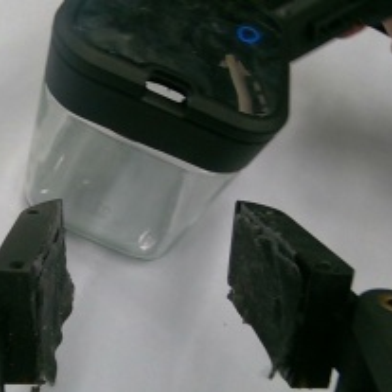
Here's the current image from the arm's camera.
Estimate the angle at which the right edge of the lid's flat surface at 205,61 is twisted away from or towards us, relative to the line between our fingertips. 14° away.
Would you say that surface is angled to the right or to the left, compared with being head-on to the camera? Right.
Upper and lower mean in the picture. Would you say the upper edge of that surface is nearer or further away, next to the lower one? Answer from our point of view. Further away.
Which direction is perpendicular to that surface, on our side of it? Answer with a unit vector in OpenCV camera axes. x=0.40, y=-0.54, z=-0.74
